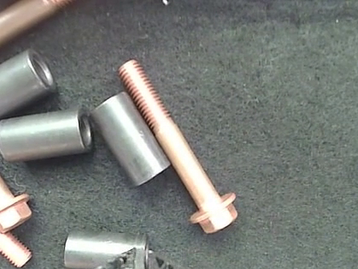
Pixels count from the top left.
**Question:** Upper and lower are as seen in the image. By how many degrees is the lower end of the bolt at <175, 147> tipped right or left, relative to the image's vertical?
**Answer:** Right by 31 degrees.

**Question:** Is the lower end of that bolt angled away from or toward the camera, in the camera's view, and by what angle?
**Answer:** Toward by 4 degrees.

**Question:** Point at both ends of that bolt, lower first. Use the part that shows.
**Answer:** <223, 227> and <125, 63>

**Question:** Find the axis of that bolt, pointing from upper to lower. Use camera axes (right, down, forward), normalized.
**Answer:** (0.52, 0.85, -0.09)

